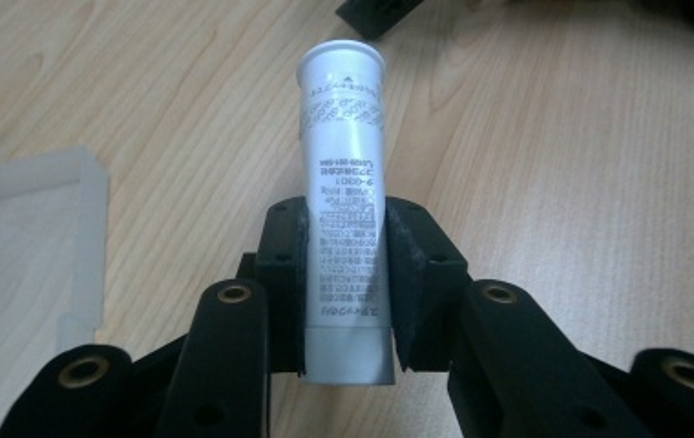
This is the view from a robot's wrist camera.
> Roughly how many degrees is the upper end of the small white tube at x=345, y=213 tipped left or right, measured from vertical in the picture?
Left by 2°
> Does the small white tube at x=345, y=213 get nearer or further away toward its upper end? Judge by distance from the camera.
Further away
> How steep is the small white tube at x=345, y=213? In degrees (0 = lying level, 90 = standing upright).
12°
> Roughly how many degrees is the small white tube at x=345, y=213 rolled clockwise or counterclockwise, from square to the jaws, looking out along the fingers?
Counterclockwise by 1°
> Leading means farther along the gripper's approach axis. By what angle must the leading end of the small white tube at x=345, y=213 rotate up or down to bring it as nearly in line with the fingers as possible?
Turn it down by 55°
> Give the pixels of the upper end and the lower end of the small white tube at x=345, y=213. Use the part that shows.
x=339, y=40 and x=350, y=384
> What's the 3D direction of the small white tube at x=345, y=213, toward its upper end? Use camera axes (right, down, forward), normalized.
x=-0.03, y=-0.96, z=0.28
